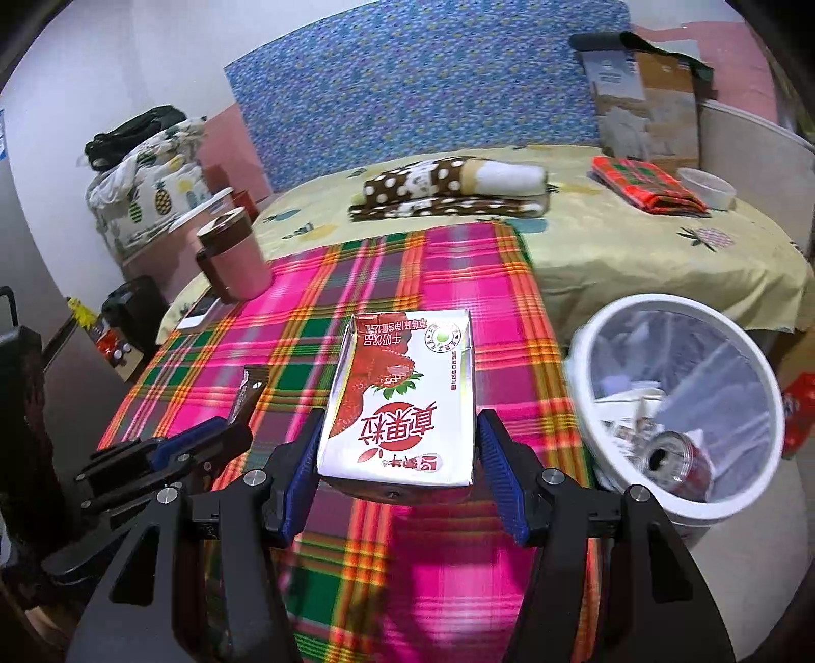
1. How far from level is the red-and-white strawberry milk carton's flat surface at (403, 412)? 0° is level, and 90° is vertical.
9°
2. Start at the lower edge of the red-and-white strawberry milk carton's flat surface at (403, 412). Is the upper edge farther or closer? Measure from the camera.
farther
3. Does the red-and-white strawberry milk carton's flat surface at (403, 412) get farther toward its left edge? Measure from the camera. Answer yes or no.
yes
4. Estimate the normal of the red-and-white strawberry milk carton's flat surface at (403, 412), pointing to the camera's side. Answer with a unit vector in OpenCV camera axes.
[-0.14, -0.64, -0.75]
